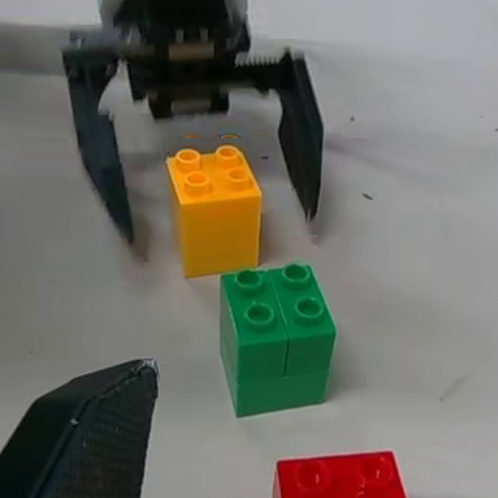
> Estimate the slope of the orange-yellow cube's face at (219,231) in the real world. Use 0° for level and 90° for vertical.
89 degrees.
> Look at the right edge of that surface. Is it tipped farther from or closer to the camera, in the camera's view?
Farther.
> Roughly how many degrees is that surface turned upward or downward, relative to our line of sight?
38 degrees down.
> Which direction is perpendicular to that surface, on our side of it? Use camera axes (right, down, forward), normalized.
[0.25, 0.62, -0.74]
